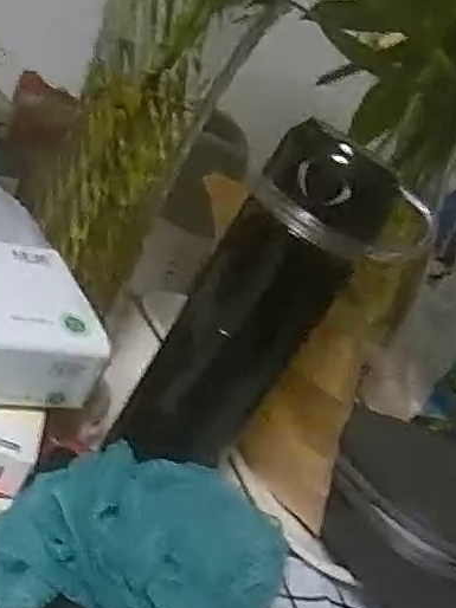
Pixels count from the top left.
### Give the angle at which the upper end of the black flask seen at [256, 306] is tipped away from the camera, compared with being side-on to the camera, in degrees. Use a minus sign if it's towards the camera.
-19

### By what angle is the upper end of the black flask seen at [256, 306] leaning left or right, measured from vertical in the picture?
32 degrees right

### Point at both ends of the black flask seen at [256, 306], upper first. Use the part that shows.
[355, 145] and [151, 468]

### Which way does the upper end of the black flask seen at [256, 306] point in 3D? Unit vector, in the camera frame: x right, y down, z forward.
(0.50, -0.80, -0.33)

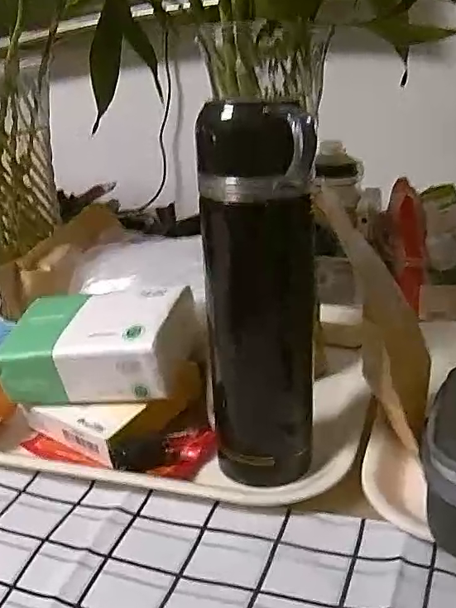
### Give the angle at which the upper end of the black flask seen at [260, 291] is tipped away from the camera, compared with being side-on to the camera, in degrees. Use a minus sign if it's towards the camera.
-25

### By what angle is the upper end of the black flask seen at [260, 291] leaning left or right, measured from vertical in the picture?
2 degrees left

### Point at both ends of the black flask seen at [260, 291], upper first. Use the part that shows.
[251, 98] and [266, 486]

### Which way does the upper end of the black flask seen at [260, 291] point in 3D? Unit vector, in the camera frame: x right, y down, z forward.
(-0.06, -0.92, -0.39)

